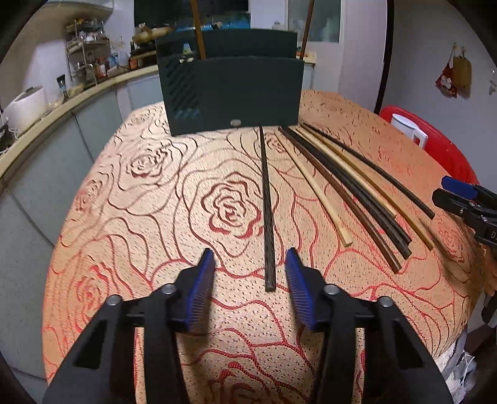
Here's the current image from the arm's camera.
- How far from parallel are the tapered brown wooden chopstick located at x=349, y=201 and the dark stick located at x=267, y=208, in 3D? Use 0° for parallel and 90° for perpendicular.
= 19°.
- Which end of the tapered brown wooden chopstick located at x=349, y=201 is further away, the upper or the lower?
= Upper.
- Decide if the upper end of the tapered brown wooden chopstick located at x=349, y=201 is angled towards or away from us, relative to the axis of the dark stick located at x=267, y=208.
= Towards.
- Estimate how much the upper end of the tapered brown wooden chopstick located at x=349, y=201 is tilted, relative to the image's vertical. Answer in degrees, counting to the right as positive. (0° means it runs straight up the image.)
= -39
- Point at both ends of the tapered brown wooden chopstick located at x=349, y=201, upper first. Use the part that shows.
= x=290, y=138 and x=399, y=271
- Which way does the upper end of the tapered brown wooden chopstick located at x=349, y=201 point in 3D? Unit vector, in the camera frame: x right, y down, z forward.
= x=-0.30, y=-0.68, z=0.67
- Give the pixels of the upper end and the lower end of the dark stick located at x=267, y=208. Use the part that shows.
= x=261, y=125 and x=271, y=291
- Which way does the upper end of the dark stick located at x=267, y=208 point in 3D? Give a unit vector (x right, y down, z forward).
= x=0.02, y=-0.71, z=0.71
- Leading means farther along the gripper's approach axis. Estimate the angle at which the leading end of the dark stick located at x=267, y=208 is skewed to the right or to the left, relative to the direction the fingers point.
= Right by 2°.
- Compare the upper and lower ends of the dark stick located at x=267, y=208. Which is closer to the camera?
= Lower.
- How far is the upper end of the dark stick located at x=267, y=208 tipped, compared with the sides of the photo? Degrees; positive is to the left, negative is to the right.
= 3
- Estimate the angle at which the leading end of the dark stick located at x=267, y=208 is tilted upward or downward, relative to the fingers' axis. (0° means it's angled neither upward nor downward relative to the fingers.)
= Up by 31°.
